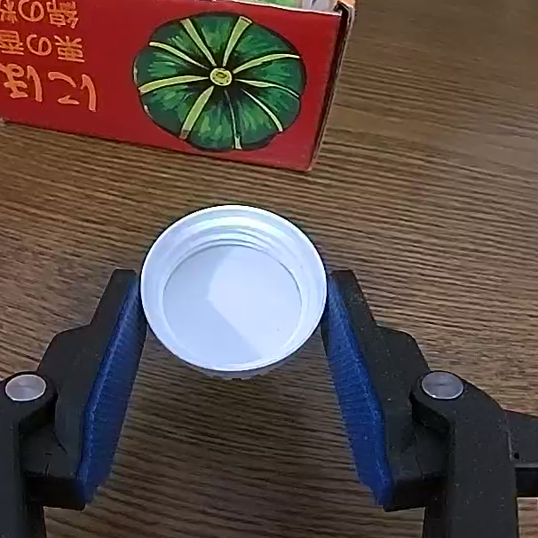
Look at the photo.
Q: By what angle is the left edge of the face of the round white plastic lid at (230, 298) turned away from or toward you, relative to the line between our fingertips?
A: Toward me by 2°.
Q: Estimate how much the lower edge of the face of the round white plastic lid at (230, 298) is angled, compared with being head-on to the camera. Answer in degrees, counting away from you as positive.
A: -25
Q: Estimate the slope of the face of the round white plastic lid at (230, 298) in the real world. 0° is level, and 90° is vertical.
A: 7°.
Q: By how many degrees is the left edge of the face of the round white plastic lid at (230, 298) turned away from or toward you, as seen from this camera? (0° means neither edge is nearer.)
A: Toward me by 2°.
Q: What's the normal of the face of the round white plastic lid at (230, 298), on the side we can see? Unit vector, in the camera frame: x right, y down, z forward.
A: (0.10, -0.47, -0.88)
